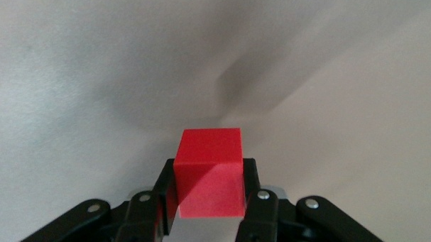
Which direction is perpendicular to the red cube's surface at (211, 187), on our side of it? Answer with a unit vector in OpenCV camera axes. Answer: x=-0.05, y=0.39, z=-0.92
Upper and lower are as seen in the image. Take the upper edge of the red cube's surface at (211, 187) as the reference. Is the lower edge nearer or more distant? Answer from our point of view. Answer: More distant
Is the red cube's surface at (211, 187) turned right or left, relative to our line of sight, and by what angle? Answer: 4° left
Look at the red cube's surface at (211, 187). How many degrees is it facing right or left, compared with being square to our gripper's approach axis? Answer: 1° left
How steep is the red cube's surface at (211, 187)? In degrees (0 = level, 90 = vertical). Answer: 13°
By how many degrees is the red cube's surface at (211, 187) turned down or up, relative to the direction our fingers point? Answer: 6° down
